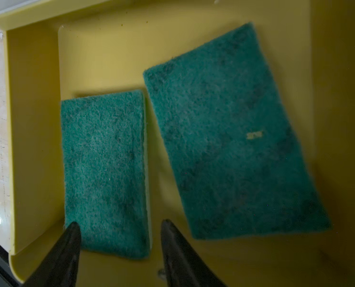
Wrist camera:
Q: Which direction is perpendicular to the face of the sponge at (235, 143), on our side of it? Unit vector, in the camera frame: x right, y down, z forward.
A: (0.00, 0.03, -1.00)
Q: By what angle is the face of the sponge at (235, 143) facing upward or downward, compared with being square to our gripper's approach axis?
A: Up by 26°
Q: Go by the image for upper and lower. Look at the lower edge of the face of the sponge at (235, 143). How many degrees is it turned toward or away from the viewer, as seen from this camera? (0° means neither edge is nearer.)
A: Away by 2°
